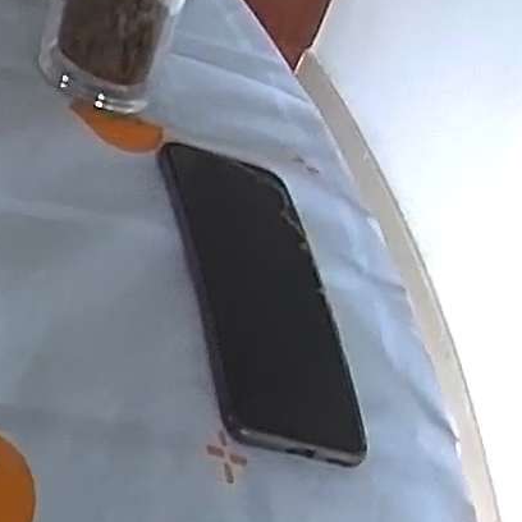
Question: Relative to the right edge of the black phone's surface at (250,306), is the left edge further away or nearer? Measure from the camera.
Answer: nearer

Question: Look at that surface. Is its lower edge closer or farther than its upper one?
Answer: closer

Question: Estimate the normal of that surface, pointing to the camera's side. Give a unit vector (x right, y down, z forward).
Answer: (0.49, -0.66, -0.57)

